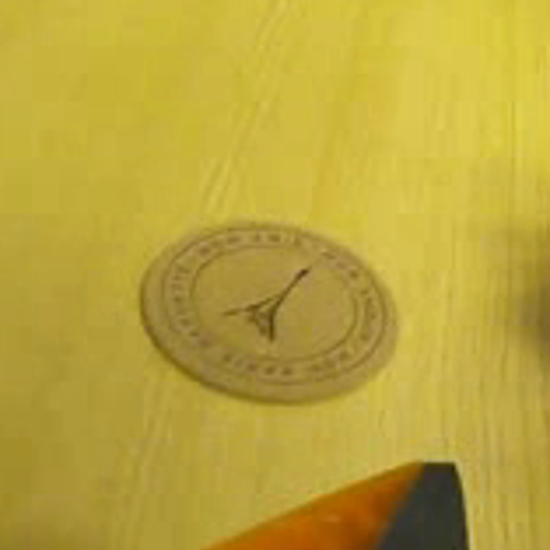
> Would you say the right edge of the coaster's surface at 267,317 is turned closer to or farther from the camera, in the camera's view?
farther
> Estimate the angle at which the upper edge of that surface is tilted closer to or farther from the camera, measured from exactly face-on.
39 deg farther
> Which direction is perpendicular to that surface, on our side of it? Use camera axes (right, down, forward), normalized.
x=0.12, y=-0.66, z=-0.74
